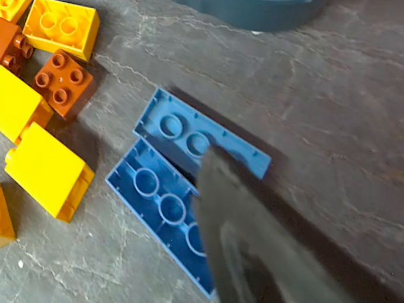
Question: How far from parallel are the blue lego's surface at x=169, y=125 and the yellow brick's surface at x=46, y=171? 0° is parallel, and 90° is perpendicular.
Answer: 2°

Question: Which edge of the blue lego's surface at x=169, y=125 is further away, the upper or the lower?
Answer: the upper edge

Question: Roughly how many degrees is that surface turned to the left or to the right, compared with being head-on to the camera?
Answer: 1° to the right

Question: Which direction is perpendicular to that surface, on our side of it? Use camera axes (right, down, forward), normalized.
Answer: x=0.07, y=-0.22, z=-0.97

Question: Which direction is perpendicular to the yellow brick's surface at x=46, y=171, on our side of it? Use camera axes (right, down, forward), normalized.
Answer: x=0.04, y=-0.21, z=-0.98

